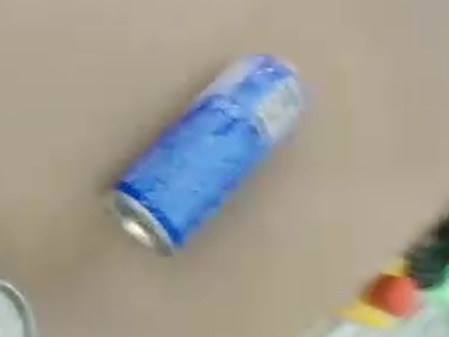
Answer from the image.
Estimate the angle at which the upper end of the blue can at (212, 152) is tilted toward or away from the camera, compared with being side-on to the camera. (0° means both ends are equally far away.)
Away by 25°

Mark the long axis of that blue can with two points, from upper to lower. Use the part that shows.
(290, 66) and (133, 237)

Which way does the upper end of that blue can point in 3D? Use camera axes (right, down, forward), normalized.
(0.62, -0.68, 0.40)

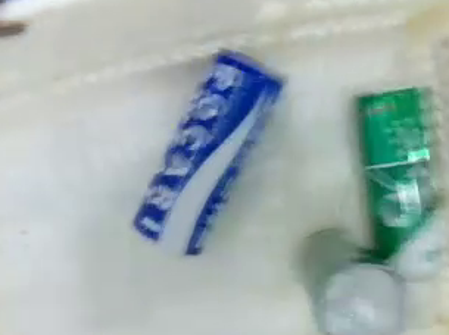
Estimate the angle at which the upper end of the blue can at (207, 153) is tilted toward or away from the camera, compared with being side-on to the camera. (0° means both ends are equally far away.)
Toward by 2°

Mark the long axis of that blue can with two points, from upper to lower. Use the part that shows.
(259, 63) and (158, 245)

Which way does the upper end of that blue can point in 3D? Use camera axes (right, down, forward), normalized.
(0.48, -0.88, -0.03)

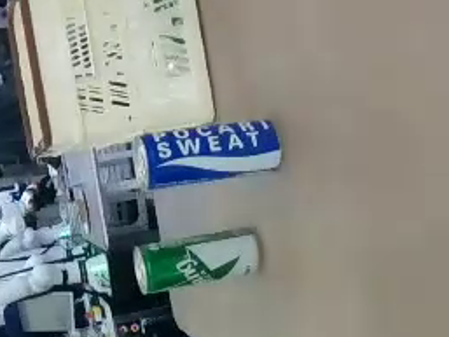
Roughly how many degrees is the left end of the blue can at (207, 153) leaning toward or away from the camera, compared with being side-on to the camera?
Toward by 18°

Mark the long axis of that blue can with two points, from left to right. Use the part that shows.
(135, 166) and (280, 142)

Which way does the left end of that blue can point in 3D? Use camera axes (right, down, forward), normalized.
(-0.93, 0.17, -0.32)

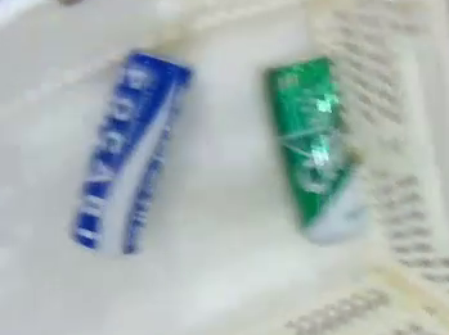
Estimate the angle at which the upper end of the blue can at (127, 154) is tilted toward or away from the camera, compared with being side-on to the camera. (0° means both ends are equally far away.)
Toward by 4°

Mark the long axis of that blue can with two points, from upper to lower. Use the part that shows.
(161, 57) and (102, 253)

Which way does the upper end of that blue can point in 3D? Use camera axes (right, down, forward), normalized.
(0.31, -0.95, -0.04)

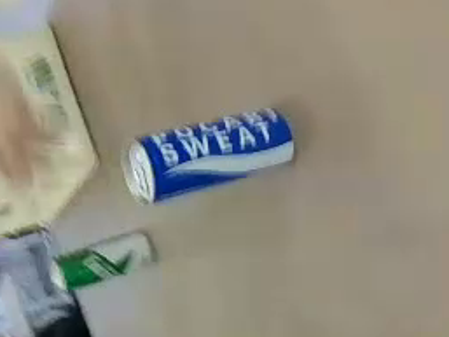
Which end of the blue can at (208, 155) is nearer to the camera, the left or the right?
Left

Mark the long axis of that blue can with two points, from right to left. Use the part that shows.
(291, 132) and (126, 180)

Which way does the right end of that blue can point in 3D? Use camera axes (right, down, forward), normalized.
(0.84, -0.26, 0.48)

